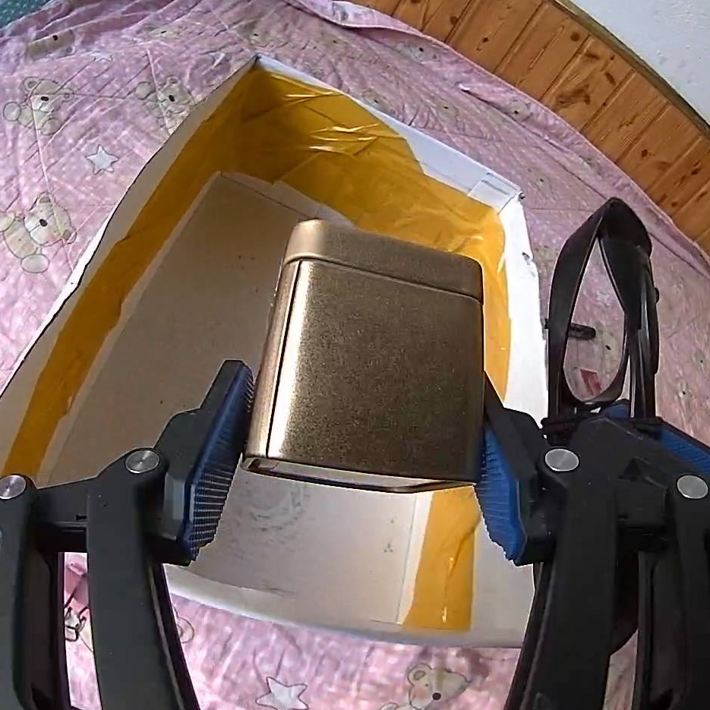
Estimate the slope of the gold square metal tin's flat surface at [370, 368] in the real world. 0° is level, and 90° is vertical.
19 degrees.
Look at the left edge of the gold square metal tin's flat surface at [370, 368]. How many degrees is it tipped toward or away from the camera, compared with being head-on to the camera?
Toward by 13 degrees.
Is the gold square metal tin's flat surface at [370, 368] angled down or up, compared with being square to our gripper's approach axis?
Up.
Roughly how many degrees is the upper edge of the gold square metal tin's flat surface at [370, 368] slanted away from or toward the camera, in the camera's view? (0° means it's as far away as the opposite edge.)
Away by 12 degrees.
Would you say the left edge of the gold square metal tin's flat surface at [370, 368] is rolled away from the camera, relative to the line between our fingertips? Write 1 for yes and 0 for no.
0
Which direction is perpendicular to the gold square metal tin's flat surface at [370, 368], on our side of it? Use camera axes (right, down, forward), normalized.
x=0.18, y=-0.23, z=-0.96
